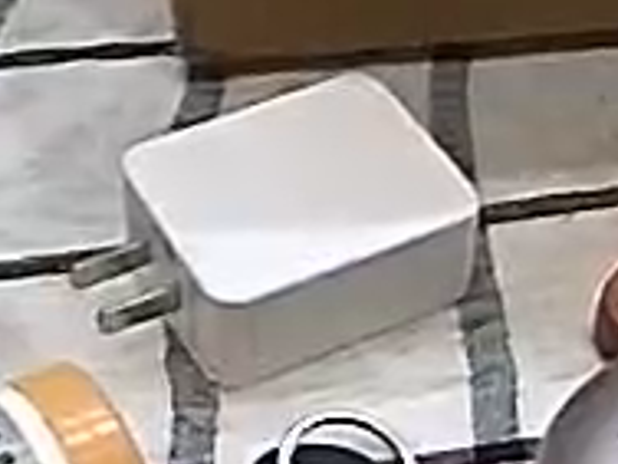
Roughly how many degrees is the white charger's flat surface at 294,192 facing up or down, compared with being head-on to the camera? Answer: 45° up.
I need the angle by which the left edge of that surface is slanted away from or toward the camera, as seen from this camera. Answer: 2° toward the camera.
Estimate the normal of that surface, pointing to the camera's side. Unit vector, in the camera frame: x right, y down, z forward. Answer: [0.03, -0.70, -0.72]
